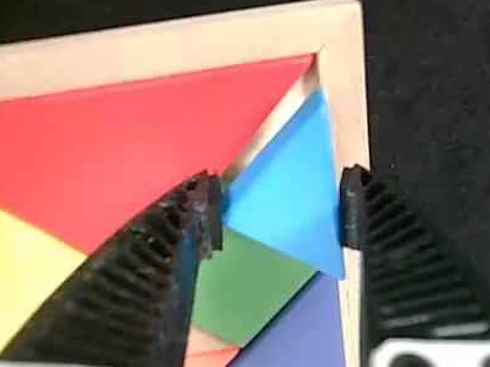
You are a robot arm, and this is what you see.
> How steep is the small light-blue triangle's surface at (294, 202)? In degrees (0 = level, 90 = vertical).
9 degrees
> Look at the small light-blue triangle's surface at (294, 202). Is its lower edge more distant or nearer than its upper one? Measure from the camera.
more distant
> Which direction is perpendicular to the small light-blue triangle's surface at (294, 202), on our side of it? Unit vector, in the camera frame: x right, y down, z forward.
x=0.00, y=0.37, z=-0.93
